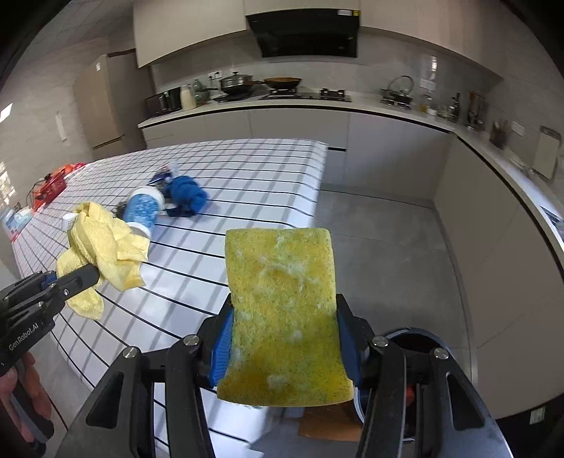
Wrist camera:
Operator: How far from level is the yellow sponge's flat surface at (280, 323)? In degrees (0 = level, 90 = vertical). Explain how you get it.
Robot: Normal (right, down, forward): x=-0.04, y=-0.53, z=-0.85
Up: x=-0.06, y=-0.73, z=-0.68
Result: 16 degrees.
